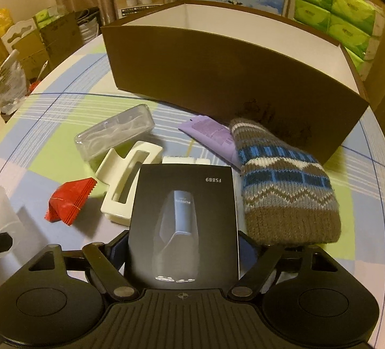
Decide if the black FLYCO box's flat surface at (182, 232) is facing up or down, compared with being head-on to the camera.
up
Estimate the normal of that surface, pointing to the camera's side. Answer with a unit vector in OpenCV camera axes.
[0.02, -0.56, -0.83]
